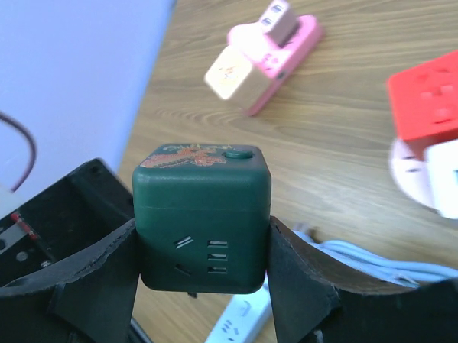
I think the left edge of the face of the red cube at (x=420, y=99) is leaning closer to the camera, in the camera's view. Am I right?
no
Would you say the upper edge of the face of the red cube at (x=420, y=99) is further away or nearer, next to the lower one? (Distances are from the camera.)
further away
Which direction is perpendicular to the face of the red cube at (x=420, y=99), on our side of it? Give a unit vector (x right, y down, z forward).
x=-0.66, y=-0.26, z=-0.70
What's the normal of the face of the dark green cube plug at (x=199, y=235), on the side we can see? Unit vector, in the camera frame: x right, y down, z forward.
x=-0.03, y=0.28, z=-0.96
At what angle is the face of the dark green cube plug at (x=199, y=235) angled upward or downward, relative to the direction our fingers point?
up by 31 deg
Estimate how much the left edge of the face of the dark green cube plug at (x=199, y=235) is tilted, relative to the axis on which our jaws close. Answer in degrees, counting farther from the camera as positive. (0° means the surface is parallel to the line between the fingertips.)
4
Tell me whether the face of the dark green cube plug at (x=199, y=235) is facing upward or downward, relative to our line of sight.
down
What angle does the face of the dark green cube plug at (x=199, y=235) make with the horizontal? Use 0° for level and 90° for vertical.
50 deg
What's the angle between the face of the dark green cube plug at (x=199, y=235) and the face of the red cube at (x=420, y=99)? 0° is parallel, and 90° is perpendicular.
51 deg
